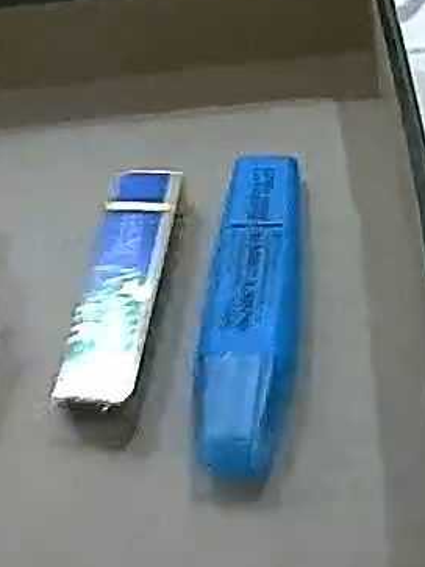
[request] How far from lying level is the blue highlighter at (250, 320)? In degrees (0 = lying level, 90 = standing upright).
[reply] 2 deg.
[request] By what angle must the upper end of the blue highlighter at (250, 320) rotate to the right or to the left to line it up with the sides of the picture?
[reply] Turn it to the left by 7 deg.
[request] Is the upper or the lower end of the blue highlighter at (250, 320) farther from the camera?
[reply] The upper end.
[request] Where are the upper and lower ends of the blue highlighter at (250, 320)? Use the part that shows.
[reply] (269, 154) and (228, 486)
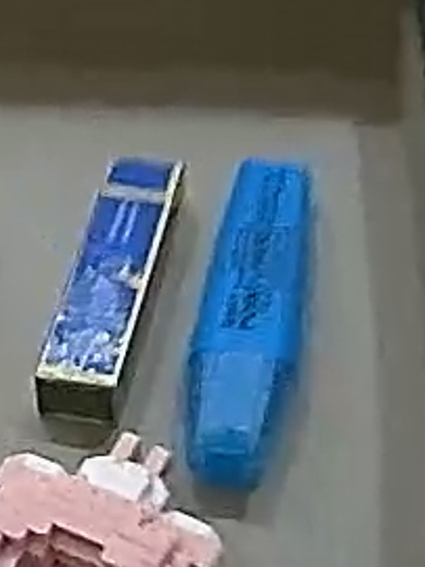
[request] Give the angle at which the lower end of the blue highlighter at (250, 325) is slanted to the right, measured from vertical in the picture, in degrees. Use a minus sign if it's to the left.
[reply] -10
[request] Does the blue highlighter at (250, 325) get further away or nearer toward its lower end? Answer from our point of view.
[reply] Nearer.
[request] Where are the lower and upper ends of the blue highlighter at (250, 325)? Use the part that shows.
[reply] (220, 490) and (277, 159)
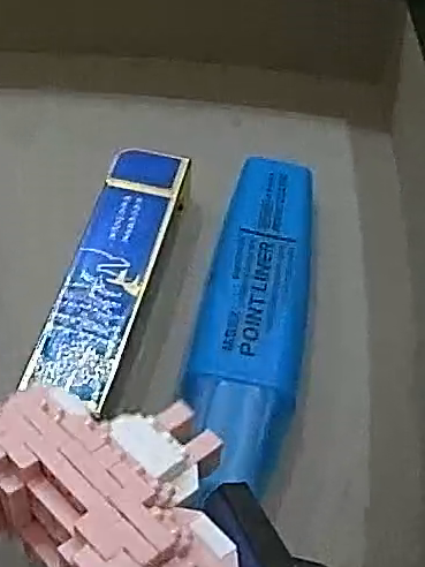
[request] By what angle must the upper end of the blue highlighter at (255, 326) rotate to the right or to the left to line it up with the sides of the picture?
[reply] Turn it to the left by 7 deg.
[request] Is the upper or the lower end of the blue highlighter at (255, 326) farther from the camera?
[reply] The upper end.
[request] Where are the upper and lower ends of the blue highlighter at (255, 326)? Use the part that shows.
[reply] (272, 158) and (228, 494)
